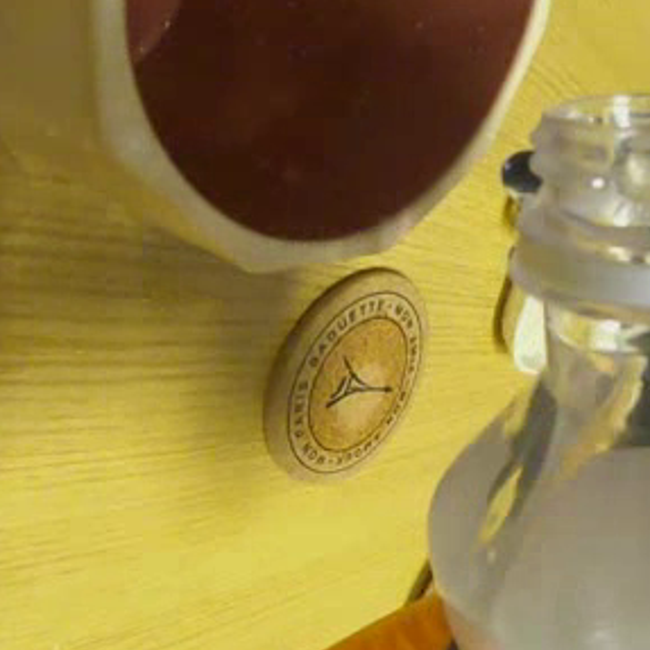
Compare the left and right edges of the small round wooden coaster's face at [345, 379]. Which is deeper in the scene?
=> The right edge.
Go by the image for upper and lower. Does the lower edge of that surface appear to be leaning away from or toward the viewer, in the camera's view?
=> Away from the viewer.
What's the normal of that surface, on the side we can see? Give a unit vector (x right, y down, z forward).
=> [0.70, 0.30, -0.64]
